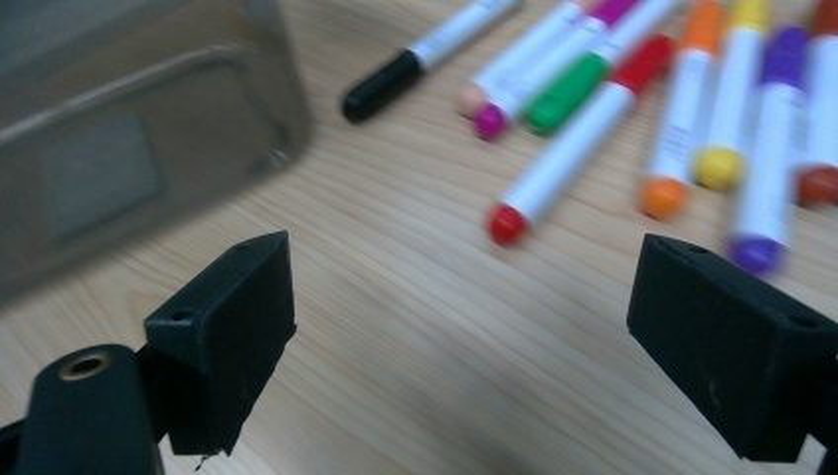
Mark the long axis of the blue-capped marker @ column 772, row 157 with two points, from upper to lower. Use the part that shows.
column 792, row 26 and column 755, row 273

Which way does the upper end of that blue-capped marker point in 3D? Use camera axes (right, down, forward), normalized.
x=0.47, y=-0.76, z=0.45

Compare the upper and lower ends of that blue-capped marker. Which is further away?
Upper

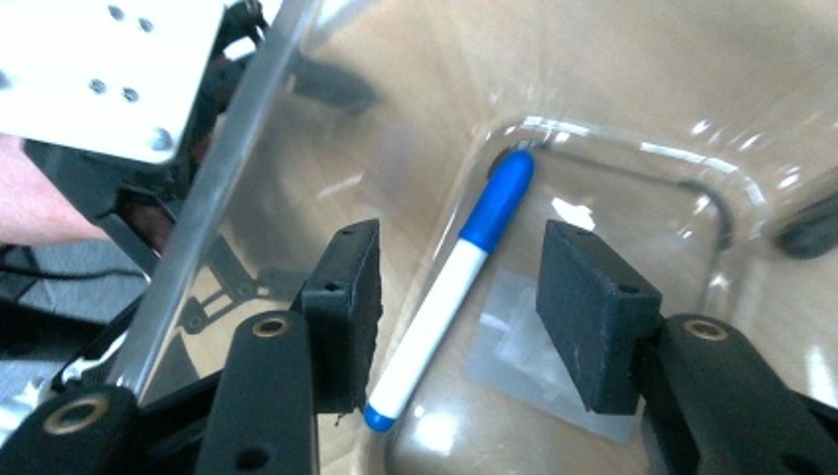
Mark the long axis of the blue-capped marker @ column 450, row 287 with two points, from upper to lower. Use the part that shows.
column 525, row 151 and column 371, row 428

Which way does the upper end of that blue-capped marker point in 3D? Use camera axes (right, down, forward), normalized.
x=0.49, y=-0.87, z=0.00

